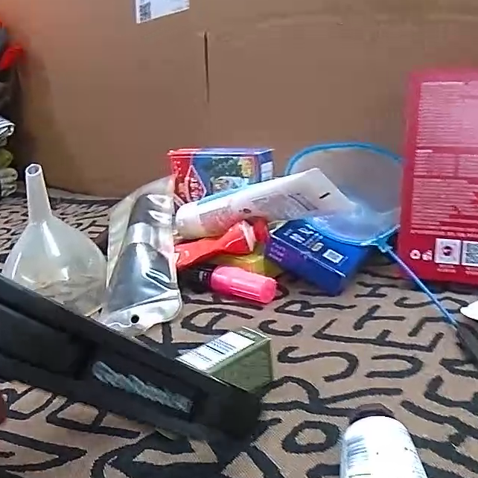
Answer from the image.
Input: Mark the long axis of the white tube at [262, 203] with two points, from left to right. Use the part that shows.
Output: [175, 225] and [351, 185]
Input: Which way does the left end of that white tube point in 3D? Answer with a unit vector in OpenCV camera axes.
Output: [-0.78, 0.15, 0.61]
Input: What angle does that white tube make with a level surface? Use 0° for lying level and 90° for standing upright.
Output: 15 deg
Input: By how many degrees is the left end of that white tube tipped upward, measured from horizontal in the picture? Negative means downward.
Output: -13
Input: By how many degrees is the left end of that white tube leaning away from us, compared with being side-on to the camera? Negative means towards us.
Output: 36
